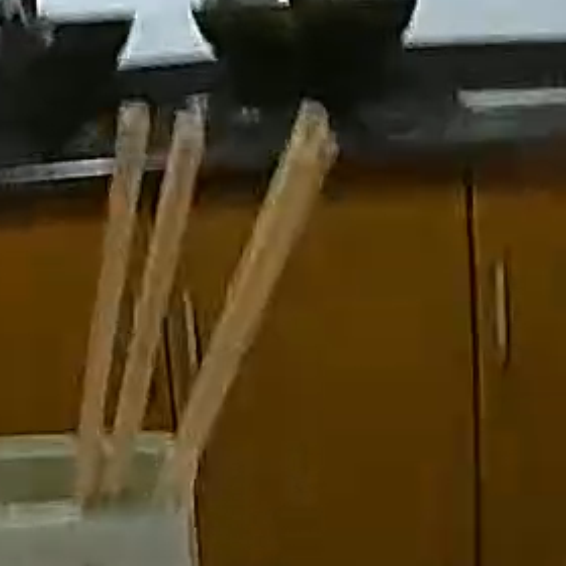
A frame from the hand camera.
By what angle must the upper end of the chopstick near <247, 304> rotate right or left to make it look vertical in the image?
Turn it left by 22°.
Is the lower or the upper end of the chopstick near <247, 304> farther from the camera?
Lower.
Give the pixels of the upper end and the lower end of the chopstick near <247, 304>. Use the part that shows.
<328, 109> and <166, 501>
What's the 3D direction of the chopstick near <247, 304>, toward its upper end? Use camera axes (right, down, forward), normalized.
(0.36, -0.84, -0.41)
